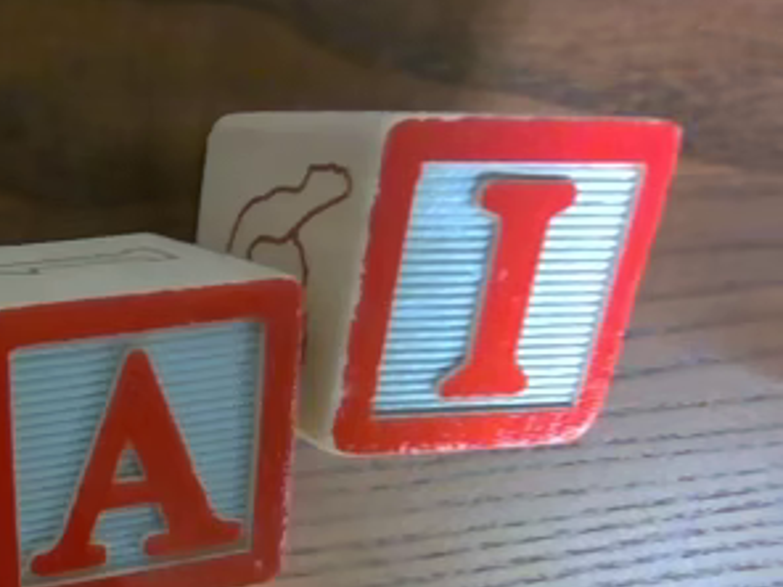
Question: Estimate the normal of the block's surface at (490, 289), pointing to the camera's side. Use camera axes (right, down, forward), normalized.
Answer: (0.60, 0.21, -0.77)

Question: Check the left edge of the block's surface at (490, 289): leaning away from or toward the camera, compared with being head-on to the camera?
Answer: toward the camera

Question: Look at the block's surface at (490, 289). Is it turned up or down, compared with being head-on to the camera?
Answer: down

